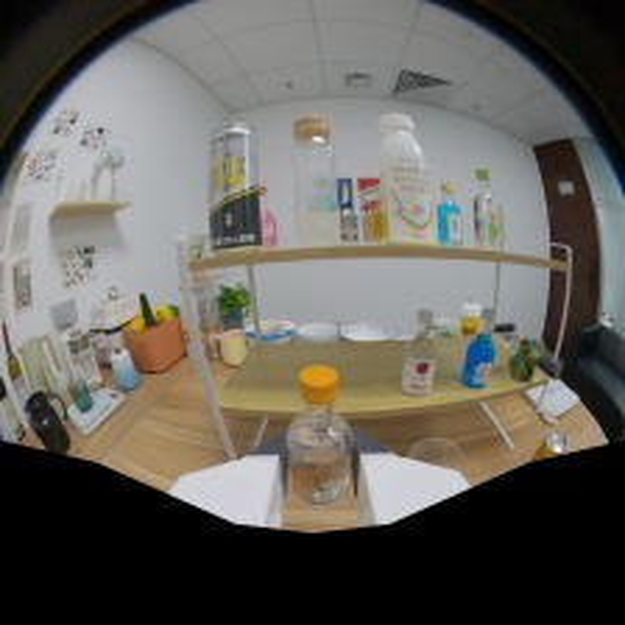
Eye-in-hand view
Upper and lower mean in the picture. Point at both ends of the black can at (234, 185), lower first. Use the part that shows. (236, 248) and (236, 124)
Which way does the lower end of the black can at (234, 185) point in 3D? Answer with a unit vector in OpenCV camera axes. x=0.04, y=0.96, z=0.26
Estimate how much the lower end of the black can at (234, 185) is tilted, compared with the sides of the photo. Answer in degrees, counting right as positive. 0
